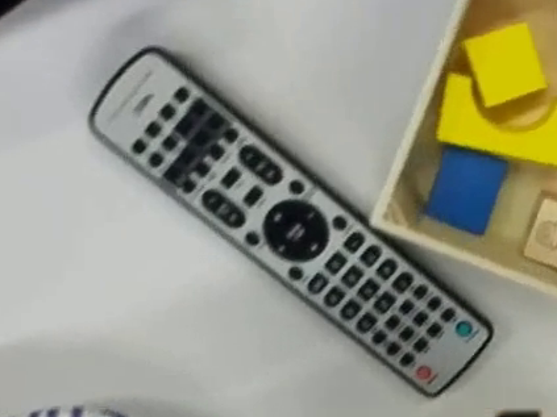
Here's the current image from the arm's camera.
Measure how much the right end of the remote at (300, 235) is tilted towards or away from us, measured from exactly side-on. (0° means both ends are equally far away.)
towards by 1 degree
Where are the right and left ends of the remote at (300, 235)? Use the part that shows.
(463, 373) and (112, 76)
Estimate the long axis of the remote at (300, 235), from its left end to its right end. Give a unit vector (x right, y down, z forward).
(0.75, 0.66, -0.05)
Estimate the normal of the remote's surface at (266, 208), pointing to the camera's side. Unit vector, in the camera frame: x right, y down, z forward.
(-0.28, 0.20, -0.94)
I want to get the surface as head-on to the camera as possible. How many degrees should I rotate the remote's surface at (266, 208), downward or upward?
turn it up by 12 degrees
